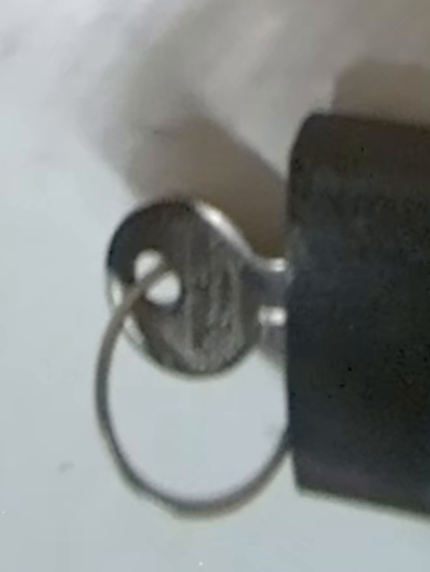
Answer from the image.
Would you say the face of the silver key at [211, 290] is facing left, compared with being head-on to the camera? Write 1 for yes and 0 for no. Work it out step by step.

Normal (right, down, forward): [-0.36, 0.53, -0.77]
Result: 1

